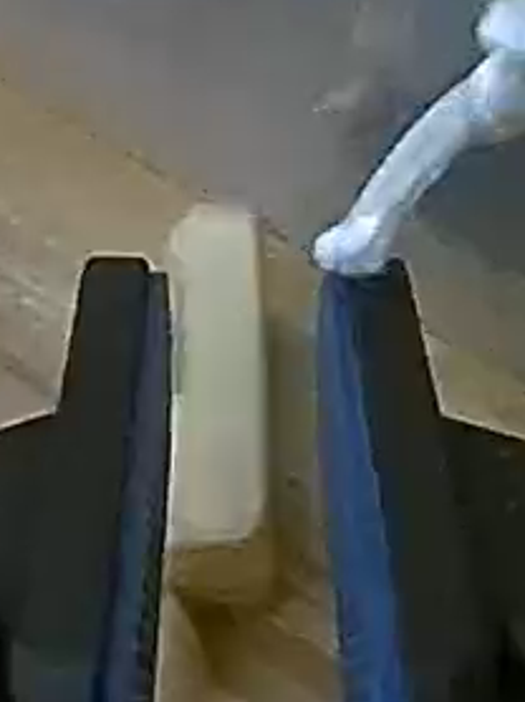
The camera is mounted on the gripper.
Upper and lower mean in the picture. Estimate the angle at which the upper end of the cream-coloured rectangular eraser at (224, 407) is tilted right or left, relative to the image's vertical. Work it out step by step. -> Ends: upper (220, 205); lower (229, 608)
Result: 1 degree left
